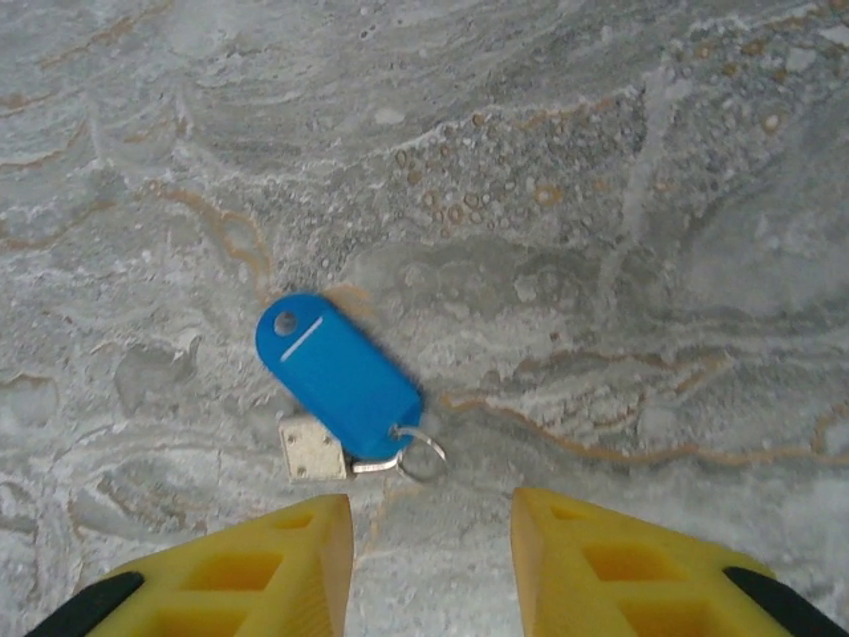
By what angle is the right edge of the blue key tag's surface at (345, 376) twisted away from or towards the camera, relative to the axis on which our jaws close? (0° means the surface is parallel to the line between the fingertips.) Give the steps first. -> Normal (right, down, forward): x=-0.08, y=-0.14, z=-0.99
Line between the fingertips: x=1.00, y=-0.02, z=-0.01
Result: 4° towards
